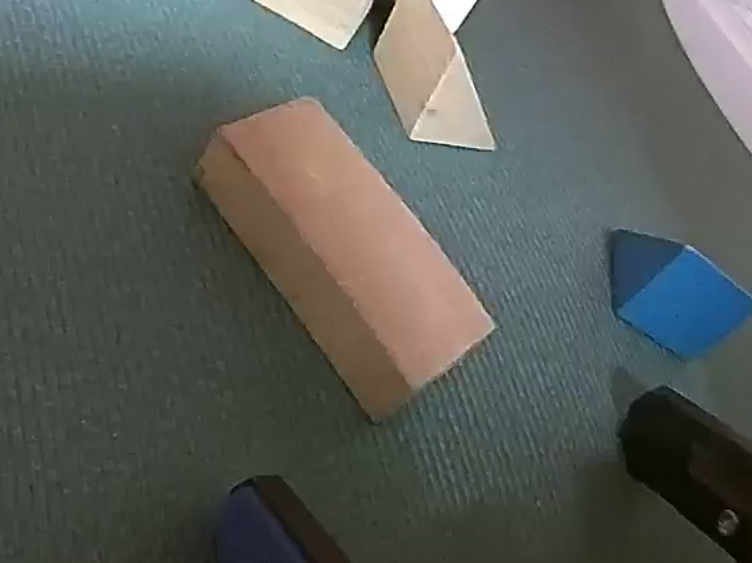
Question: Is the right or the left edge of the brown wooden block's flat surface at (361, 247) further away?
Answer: Right.

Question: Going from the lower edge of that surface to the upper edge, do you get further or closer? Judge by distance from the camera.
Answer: Further.

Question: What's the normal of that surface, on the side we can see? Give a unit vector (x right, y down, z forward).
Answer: x=0.46, y=-0.54, z=-0.70

